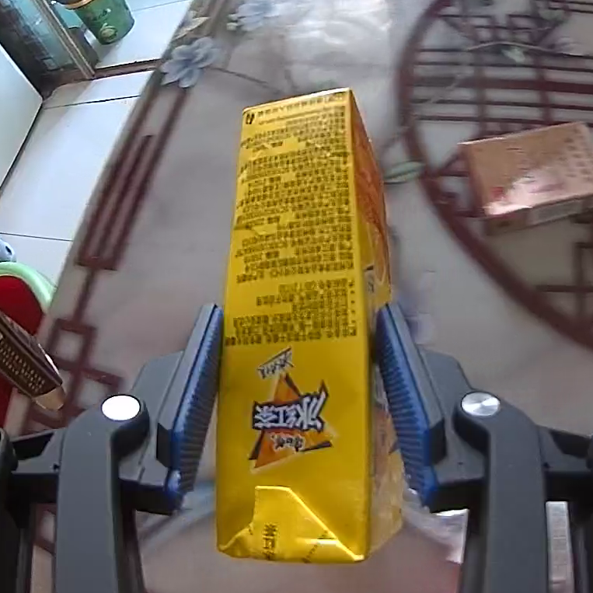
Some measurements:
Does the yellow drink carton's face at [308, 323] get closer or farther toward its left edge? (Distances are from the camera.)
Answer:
Farther
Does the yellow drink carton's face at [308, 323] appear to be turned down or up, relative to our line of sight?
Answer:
Up
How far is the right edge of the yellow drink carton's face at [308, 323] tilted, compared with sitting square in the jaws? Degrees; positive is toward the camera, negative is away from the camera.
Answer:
17
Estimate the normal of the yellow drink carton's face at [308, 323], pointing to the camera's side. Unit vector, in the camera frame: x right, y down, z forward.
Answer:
(-0.30, -0.35, -0.89)
